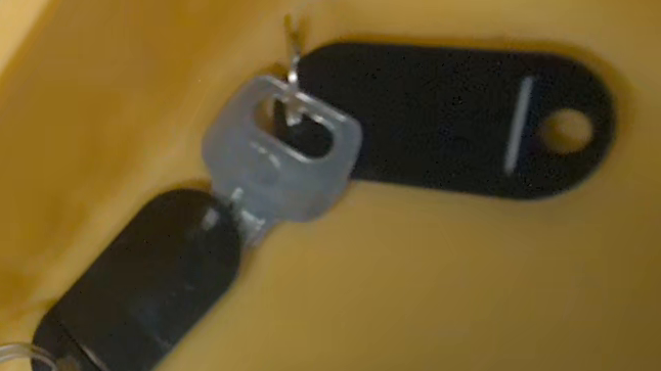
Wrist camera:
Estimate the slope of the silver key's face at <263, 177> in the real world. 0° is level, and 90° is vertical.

9 degrees

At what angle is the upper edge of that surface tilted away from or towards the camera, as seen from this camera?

towards the camera by 2 degrees

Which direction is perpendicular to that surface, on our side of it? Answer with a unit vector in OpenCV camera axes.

(-0.04, 0.04, -1.00)

